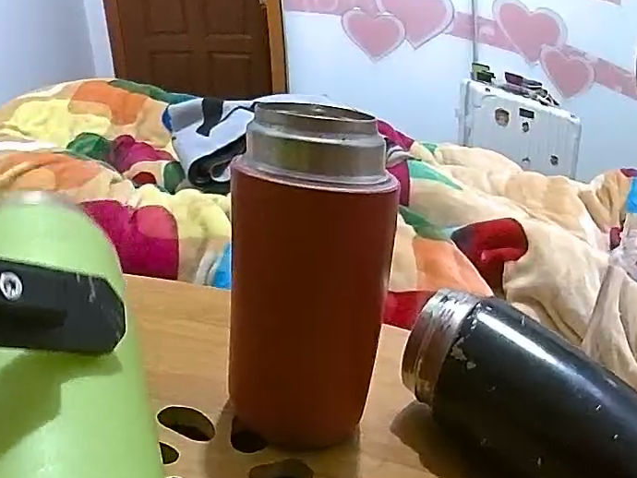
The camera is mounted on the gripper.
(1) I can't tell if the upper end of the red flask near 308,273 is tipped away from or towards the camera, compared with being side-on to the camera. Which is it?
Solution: Towards.
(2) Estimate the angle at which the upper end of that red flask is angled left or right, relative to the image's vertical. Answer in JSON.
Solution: {"direction": "right", "degrees": 2}
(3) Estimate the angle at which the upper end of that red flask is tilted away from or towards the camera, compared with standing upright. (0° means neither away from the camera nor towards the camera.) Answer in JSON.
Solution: {"direction": "none", "degrees": 0}
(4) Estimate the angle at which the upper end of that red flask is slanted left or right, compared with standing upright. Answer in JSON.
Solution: {"direction": "left", "degrees": 2}
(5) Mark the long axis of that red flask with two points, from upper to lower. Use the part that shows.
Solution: 307,97 and 292,450
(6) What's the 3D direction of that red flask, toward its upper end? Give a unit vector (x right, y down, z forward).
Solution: x=0.07, y=-0.95, z=-0.32
